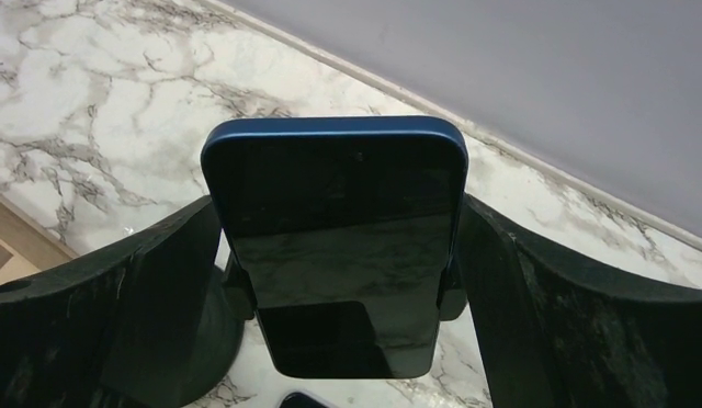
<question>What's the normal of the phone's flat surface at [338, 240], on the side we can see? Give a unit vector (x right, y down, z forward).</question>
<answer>(-0.01, 0.70, -0.72)</answer>
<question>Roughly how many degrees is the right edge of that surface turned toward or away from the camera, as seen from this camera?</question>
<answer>toward by 3 deg</answer>
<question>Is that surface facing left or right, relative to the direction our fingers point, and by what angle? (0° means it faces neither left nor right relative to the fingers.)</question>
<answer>left by 1 deg</answer>
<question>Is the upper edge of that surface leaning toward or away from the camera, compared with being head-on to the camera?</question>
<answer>toward</answer>
